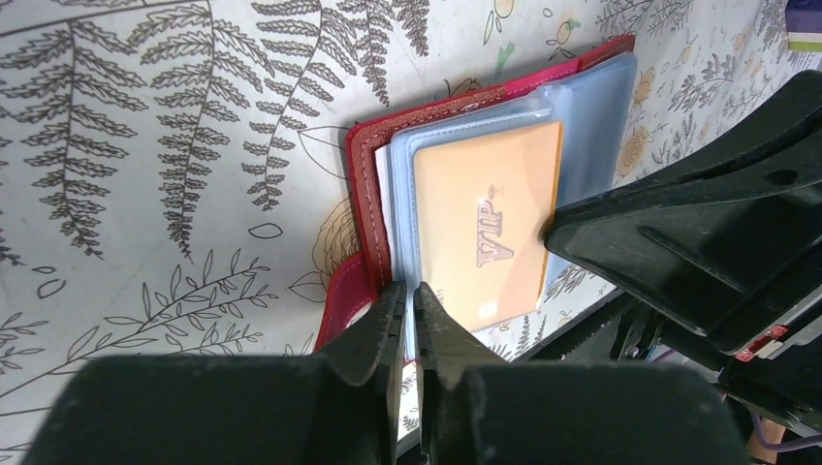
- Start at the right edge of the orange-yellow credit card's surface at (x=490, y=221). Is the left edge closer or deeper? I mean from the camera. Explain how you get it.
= Normal (right, down, forward): (0.43, 0.45, -0.78)
Result: closer
